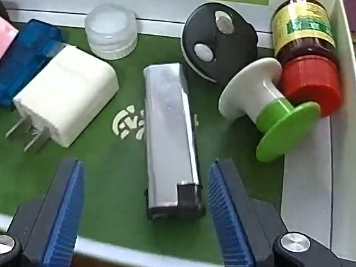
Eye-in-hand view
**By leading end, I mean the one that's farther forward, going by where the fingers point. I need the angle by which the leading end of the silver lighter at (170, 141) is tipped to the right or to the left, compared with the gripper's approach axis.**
2 degrees left

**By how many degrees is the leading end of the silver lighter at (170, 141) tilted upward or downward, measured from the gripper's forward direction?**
34 degrees up

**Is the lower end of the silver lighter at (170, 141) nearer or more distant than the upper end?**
nearer

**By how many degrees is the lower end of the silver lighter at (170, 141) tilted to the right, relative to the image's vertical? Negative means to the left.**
4

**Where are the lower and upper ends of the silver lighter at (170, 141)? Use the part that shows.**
(175, 219) and (164, 63)

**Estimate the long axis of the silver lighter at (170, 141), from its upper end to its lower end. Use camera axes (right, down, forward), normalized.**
(0.08, 0.84, -0.53)

